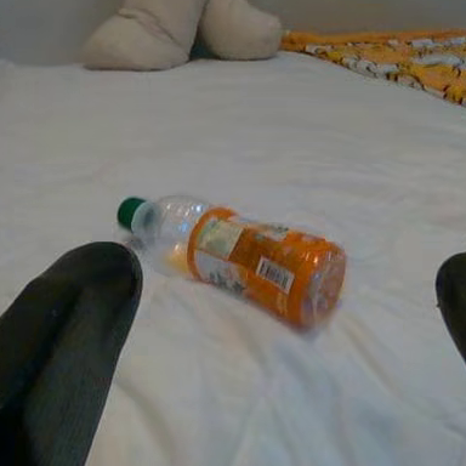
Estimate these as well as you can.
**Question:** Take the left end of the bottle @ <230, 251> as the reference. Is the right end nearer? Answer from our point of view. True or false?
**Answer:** True

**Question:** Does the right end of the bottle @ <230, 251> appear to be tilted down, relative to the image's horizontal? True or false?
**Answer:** True

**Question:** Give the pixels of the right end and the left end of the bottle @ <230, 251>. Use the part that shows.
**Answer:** <340, 292> and <118, 210>

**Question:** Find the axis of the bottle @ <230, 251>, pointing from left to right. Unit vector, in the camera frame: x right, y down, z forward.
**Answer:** x=0.77, y=0.26, z=-0.59

